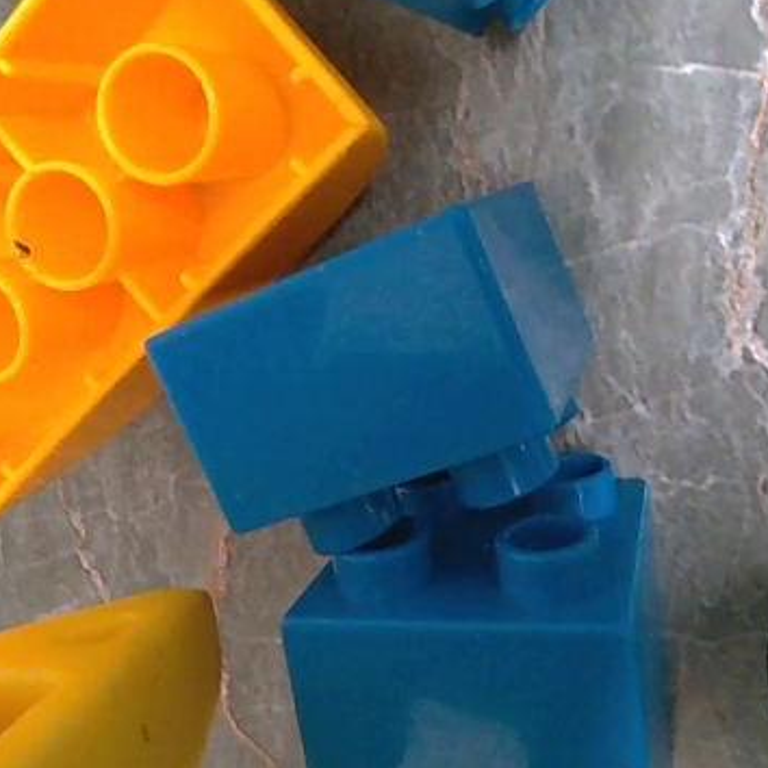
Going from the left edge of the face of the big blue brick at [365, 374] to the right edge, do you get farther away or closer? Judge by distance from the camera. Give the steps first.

Normal (right, down, forward): [-0.31, 0.29, -0.91]
Result: closer

